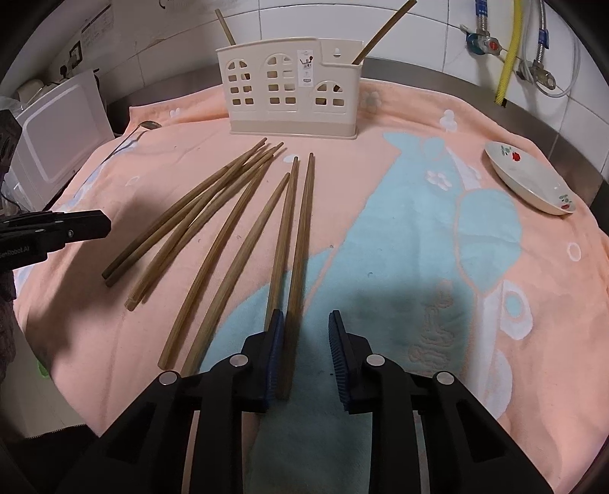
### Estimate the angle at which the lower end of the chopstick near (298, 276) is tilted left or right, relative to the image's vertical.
7 degrees left

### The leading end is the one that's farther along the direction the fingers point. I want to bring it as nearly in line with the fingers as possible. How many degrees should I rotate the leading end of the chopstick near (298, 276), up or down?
turn it 38 degrees down

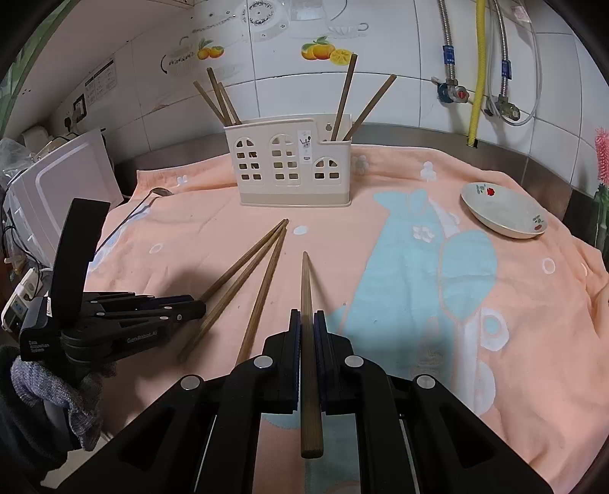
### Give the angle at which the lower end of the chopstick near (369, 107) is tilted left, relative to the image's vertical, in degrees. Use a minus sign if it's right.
37

